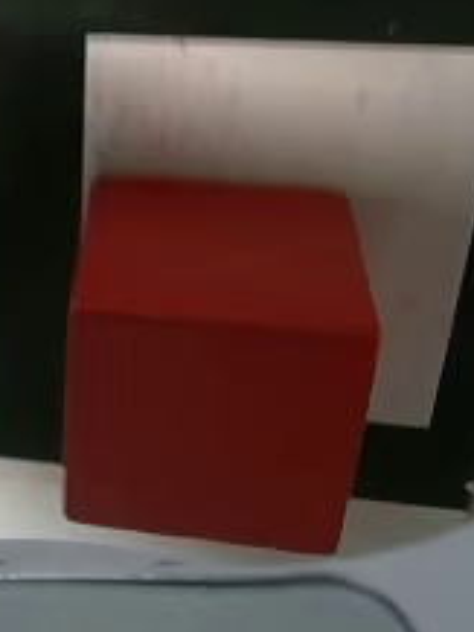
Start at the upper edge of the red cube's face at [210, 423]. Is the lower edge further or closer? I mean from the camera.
Further.
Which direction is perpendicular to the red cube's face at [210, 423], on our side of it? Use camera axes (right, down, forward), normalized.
[0.02, 0.56, -0.83]
